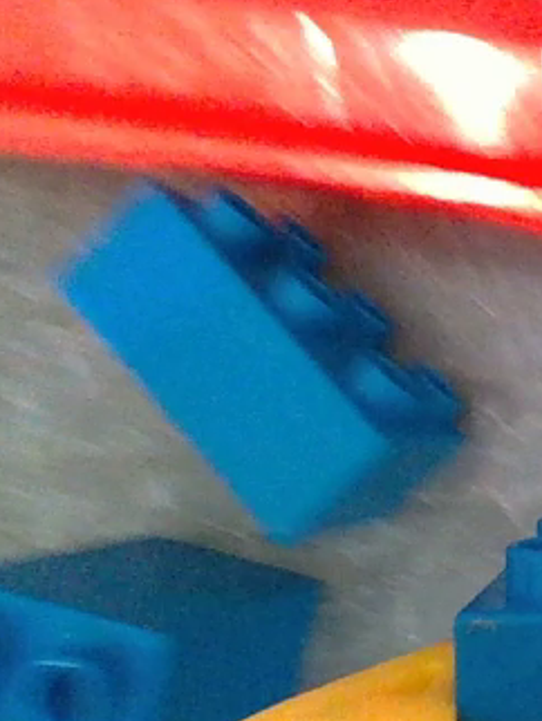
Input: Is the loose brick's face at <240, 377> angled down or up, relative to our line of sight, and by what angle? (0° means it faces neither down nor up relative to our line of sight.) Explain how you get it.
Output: Normal (right, down, forward): (-0.50, -0.07, -0.87)
Result: up by 4 deg
